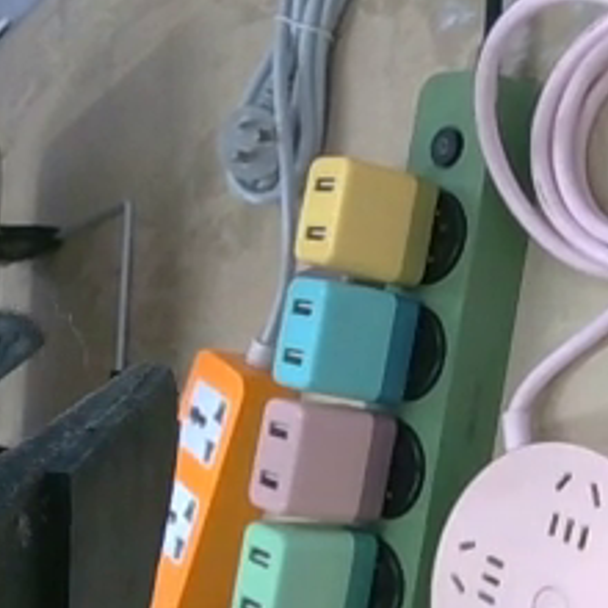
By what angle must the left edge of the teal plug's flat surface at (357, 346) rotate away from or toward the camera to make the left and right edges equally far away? Turn it away from the camera by 34°
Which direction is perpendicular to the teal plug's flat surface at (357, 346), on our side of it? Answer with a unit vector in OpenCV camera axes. [0.52, 0.08, -0.85]
